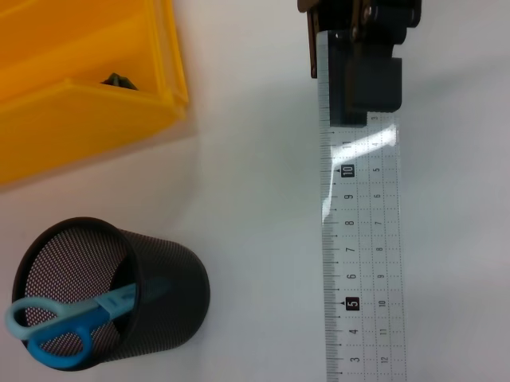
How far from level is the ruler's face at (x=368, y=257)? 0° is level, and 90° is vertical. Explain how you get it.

Normal (right, down, forward): (-0.10, -0.09, -0.99)
Up: (-0.29, -0.22, -0.93)
Result: 13 deg

